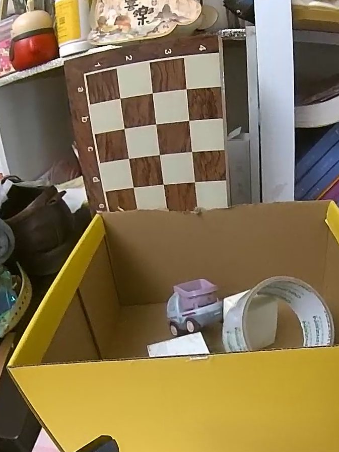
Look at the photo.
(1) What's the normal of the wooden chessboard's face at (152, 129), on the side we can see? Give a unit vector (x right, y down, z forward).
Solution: x=-0.18, y=0.41, z=-0.89
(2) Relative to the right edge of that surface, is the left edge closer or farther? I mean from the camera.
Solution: farther
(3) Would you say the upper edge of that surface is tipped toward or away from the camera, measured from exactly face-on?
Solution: toward
